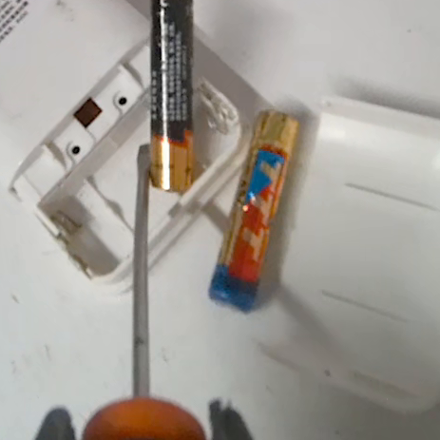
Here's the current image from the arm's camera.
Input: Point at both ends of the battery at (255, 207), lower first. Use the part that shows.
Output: (229, 305) and (281, 112)
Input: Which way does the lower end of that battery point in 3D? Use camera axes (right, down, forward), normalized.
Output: [-0.30, 0.94, -0.14]
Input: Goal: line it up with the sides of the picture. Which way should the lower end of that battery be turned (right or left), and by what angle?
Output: Turn it 15° right
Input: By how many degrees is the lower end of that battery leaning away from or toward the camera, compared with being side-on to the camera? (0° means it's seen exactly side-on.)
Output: 10° toward the camera
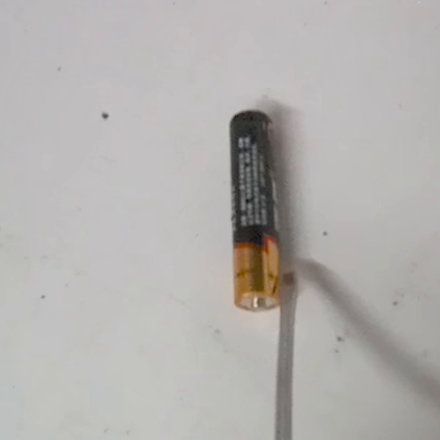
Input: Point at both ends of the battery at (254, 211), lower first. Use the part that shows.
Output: (259, 310) and (249, 110)
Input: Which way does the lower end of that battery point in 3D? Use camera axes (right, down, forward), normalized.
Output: [0.03, 0.87, -0.50]
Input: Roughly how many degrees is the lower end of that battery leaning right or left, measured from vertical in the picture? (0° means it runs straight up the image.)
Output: 3° right
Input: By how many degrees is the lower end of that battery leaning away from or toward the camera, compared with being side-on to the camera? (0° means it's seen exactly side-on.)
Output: 31° toward the camera
